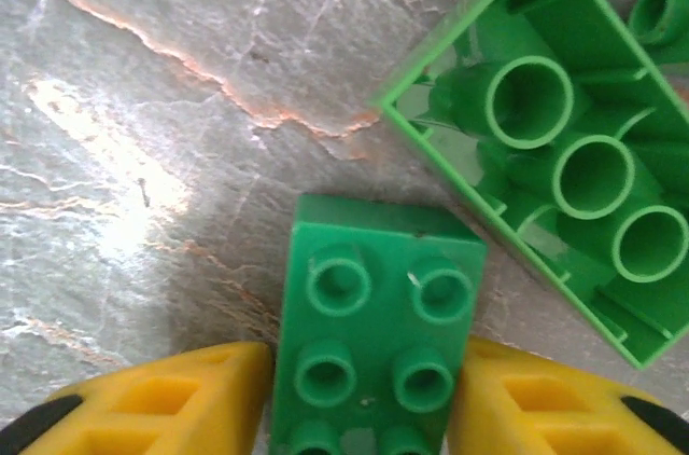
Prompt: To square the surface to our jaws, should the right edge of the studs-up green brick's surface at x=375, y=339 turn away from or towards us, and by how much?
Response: Turn it towards us by 4 deg.

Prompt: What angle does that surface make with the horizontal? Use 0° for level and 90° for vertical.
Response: 1 deg.

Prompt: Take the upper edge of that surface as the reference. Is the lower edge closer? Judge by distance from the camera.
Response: No.

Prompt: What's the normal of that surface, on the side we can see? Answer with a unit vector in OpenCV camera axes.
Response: [0.06, 0.32, -0.95]

